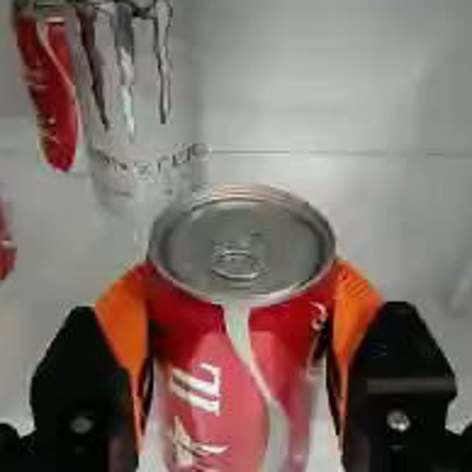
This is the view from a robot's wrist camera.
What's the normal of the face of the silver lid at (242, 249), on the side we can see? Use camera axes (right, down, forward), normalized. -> (0.03, -0.80, -0.60)
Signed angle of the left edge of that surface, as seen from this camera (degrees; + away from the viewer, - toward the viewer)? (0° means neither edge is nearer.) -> -3
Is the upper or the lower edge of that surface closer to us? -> Lower.
